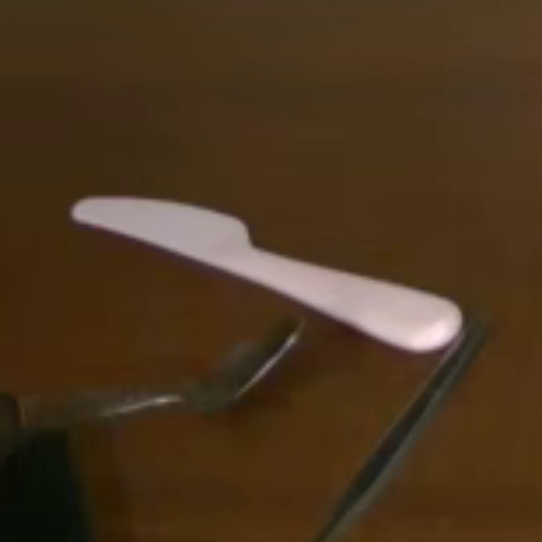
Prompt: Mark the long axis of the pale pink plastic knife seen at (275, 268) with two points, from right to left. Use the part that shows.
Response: (456, 339) and (82, 192)

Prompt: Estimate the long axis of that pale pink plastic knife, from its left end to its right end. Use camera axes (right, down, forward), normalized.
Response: [0.66, 0.28, -0.69]

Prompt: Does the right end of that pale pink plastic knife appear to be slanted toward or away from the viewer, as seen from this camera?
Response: Toward.

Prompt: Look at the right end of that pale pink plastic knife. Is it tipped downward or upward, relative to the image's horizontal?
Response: Down.

